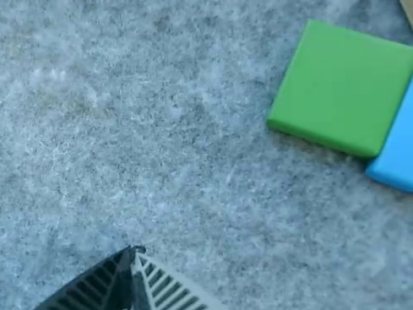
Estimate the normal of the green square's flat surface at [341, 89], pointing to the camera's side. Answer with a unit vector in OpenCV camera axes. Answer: (0.00, -0.19, -0.98)
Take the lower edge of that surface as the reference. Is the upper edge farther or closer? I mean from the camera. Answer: farther
